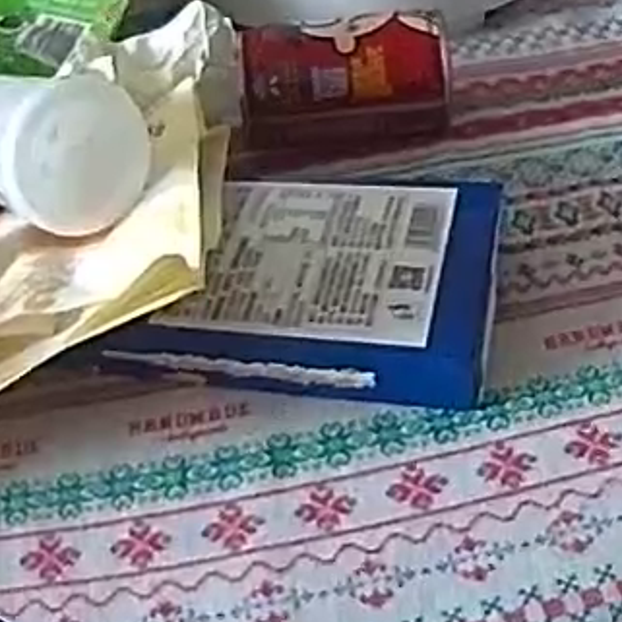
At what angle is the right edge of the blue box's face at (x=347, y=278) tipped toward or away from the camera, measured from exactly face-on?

Toward by 7 degrees.

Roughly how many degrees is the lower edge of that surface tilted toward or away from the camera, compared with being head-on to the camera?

Toward by 47 degrees.

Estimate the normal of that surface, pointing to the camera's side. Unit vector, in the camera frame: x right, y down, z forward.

x=-0.11, y=-0.71, z=-0.69

